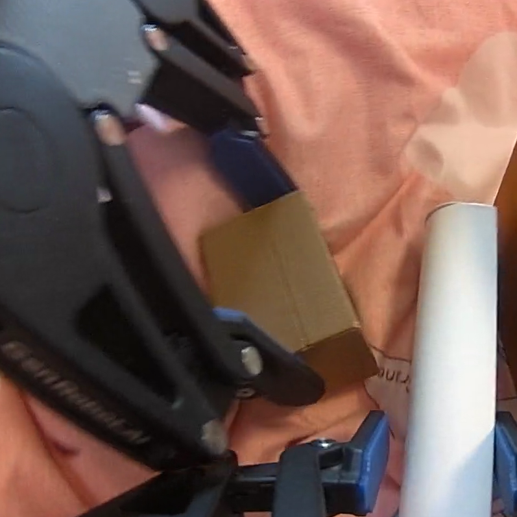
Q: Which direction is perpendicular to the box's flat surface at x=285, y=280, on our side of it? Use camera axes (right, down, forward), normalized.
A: x=-0.29, y=-0.45, z=-0.84
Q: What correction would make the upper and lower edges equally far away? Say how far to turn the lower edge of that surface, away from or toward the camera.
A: turn it away from the camera by 25°
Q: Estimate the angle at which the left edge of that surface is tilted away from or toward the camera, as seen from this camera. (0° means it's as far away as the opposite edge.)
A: away by 16°
